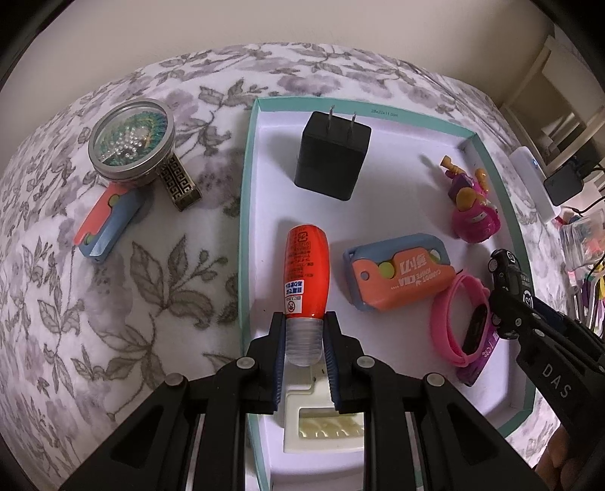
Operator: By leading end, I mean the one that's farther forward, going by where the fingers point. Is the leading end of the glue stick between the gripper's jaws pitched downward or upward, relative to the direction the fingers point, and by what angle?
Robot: Upward by 58 degrees.
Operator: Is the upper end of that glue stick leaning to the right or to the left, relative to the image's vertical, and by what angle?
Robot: To the right by 2 degrees.
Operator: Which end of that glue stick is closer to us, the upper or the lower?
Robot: The lower end.
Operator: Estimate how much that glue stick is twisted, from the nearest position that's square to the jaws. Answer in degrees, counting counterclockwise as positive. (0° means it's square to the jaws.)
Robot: -2
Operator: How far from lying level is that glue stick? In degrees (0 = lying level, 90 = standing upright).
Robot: 0 degrees.
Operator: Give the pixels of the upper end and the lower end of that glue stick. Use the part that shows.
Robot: (307, 224) and (303, 366)
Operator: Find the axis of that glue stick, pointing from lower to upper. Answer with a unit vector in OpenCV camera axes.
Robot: (0.03, -0.94, 0.35)
